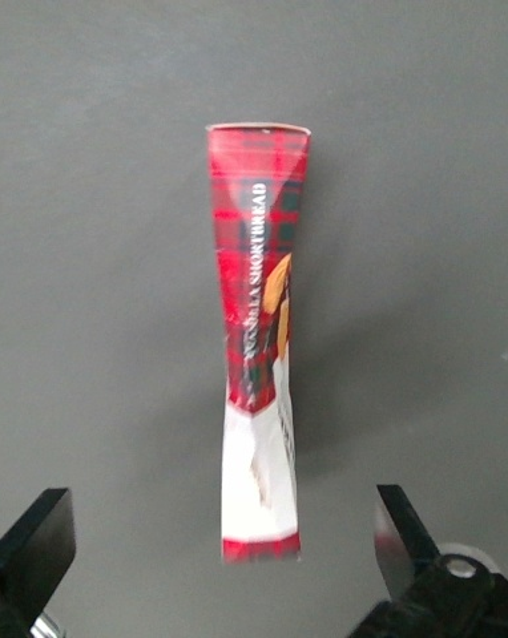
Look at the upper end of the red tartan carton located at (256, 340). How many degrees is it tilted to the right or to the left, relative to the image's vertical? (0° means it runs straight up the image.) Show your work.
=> Ends: upper (253, 124); lower (260, 561)
Result: To the left by 1 deg
